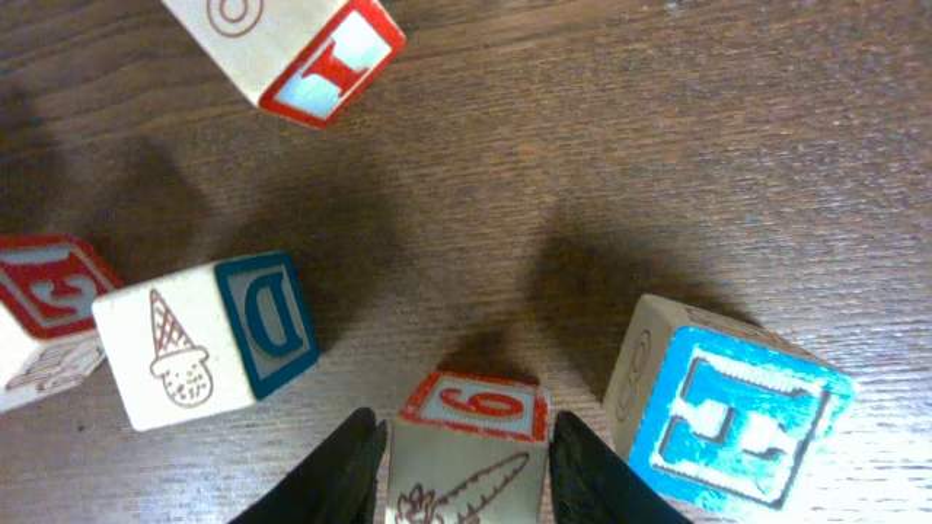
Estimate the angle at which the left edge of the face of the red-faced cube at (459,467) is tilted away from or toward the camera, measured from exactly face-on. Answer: Away by 7°.
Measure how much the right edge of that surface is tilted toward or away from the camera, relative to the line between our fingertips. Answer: Toward by 6°.
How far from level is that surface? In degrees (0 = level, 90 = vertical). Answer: 6°.
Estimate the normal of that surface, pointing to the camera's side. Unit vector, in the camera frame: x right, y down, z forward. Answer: (-0.09, 0.01, -1.00)
